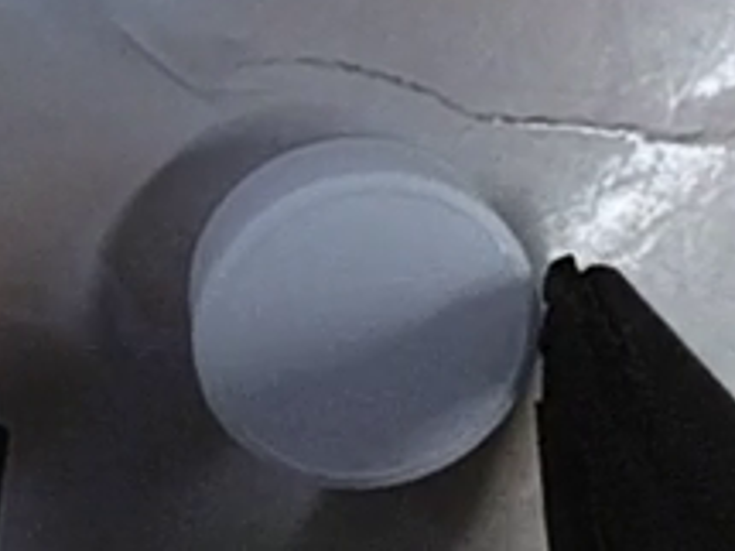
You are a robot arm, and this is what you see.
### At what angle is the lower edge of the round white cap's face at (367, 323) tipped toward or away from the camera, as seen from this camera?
16 deg away from the camera

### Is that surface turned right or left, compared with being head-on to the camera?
Right

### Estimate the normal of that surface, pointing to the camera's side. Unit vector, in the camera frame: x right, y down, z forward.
[0.18, 0.23, -0.96]

